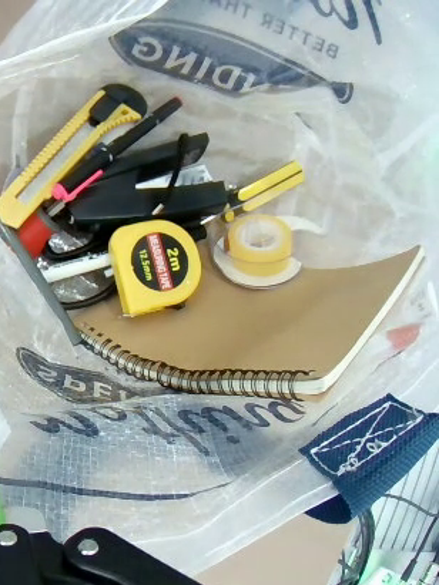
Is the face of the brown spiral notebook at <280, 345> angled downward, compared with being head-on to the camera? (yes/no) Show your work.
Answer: Normal (right, down, forward): (-0.38, -0.88, -0.27)
Result: No
